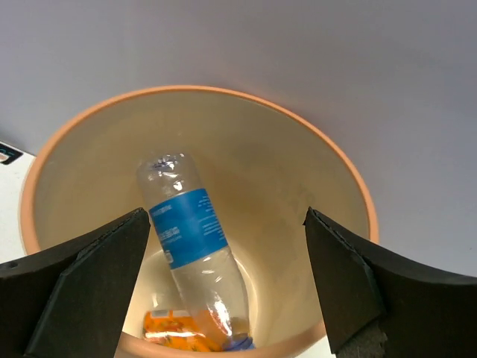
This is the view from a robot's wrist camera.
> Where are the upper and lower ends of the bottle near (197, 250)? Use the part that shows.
(161, 156) and (236, 355)
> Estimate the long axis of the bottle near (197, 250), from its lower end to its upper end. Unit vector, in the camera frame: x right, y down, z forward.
x=-0.39, y=-0.87, z=0.30
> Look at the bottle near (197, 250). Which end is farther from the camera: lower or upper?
upper
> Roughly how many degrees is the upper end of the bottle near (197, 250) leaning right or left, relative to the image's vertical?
left by 21°
